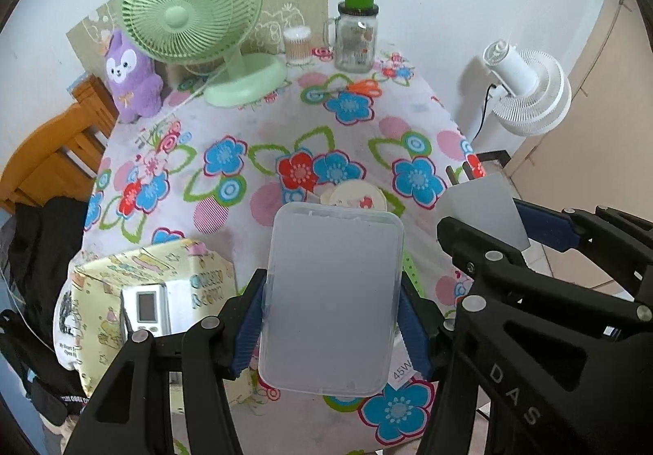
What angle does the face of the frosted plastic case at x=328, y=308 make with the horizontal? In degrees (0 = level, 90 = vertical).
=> 11°.
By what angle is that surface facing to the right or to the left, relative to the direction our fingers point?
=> Left by 2°.
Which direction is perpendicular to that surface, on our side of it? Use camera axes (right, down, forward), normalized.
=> (-0.02, -0.19, -0.98)
